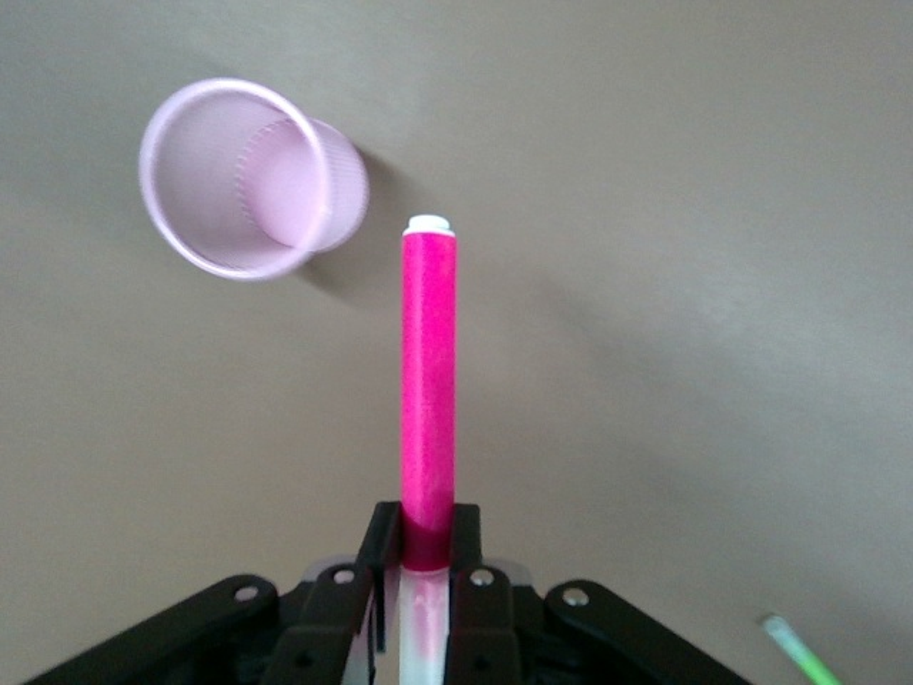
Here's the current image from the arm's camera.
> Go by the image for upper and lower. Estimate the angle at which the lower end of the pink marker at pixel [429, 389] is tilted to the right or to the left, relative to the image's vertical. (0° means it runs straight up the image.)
1 degree left.
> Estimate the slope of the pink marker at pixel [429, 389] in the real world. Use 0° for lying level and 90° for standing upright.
16 degrees.
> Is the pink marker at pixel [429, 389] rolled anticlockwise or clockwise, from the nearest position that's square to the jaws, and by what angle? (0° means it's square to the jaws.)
2 degrees clockwise.
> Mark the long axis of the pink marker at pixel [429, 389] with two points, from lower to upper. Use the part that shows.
[426, 570] and [431, 216]
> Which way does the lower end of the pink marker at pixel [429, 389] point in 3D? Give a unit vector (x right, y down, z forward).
(-0.01, 1.00, -0.01)
